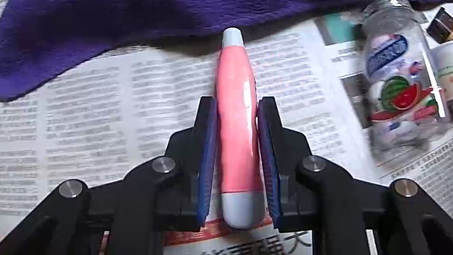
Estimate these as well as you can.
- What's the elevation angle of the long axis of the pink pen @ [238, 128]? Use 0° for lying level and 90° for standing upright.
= 2°
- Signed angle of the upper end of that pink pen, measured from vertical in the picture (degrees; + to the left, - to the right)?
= 4
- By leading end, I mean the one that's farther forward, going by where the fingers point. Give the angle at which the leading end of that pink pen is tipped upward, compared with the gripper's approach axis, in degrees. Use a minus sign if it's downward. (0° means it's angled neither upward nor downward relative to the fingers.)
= 40
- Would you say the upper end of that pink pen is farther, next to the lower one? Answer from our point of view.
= Yes
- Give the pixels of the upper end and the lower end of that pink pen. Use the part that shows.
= [230, 27] and [246, 228]
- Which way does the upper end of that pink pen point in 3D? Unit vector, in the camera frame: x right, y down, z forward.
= (-0.06, -0.96, 0.28)
